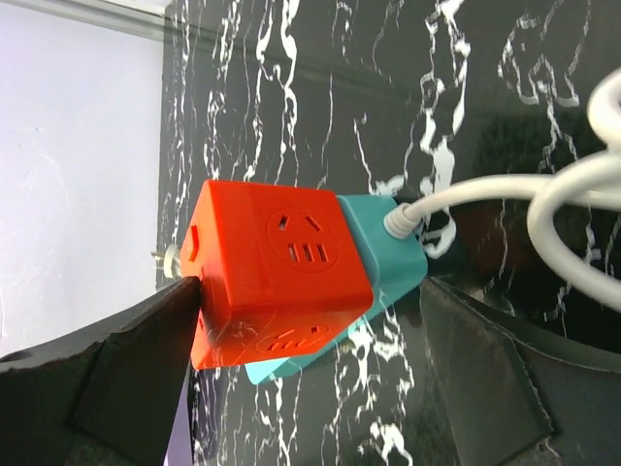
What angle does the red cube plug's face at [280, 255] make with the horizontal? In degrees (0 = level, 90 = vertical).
83 degrees.
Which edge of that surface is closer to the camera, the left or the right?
Left.
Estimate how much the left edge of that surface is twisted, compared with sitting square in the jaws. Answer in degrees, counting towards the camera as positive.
22
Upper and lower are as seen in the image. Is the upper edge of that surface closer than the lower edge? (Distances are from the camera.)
No.
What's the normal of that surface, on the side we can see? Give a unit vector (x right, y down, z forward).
x=0.36, y=-0.54, z=-0.76
